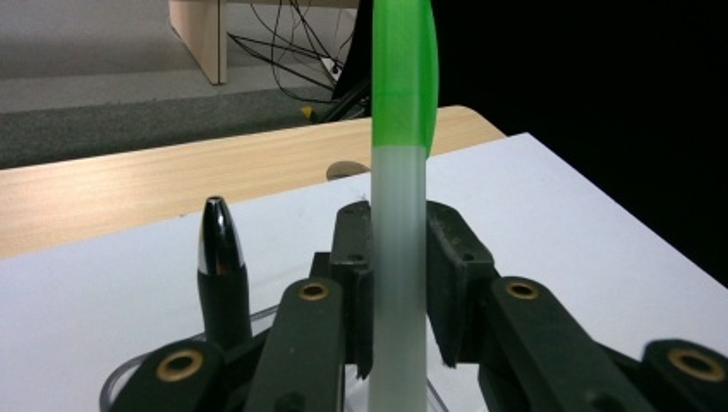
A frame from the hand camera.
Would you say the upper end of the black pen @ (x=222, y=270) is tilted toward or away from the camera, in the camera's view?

toward the camera

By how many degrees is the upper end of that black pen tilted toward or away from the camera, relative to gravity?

29° away from the camera

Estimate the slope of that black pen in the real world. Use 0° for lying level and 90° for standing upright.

61°

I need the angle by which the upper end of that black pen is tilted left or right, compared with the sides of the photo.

7° left

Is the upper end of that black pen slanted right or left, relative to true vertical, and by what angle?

6° left

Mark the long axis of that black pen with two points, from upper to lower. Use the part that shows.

(x=213, y=196) and (x=231, y=348)

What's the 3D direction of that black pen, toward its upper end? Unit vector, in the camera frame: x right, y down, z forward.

(0.02, -0.95, -0.31)

